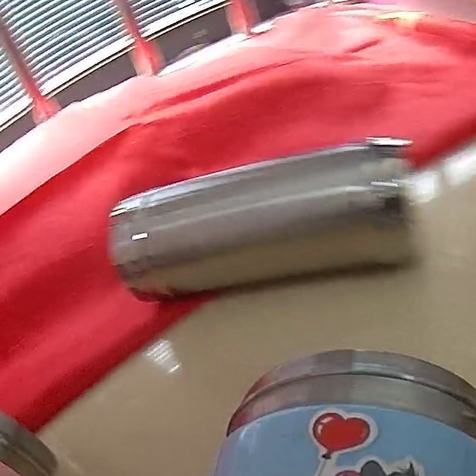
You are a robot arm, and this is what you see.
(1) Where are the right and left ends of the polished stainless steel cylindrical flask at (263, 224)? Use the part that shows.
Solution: (418, 204) and (110, 257)
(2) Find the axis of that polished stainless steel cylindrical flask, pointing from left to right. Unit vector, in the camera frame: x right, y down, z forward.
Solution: [0.94, -0.16, -0.31]
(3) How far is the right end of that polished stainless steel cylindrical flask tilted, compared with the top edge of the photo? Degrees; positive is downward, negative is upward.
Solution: -10
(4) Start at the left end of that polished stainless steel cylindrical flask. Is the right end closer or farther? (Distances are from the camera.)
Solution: Closer
